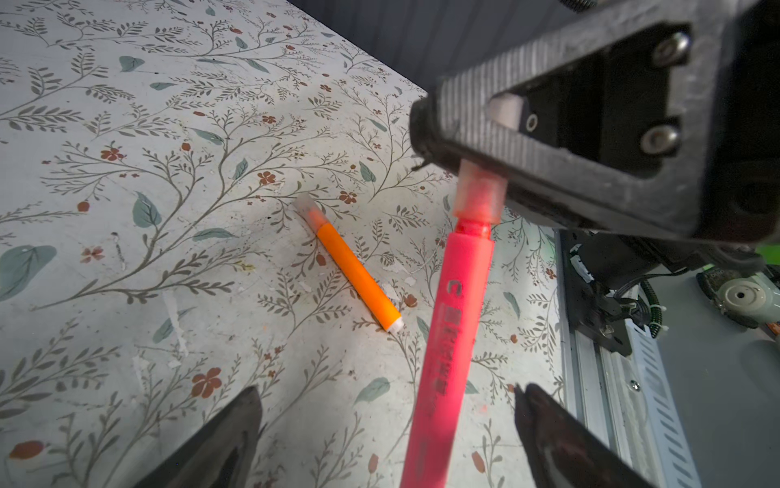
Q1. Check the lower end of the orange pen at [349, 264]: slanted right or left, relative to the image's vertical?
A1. Right.

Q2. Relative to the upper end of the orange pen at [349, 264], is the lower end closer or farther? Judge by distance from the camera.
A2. Closer.

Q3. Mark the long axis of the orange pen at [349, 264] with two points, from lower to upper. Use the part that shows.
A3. [398, 331] and [299, 196]

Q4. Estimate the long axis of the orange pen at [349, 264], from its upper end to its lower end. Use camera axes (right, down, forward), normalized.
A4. [0.63, 0.72, -0.30]

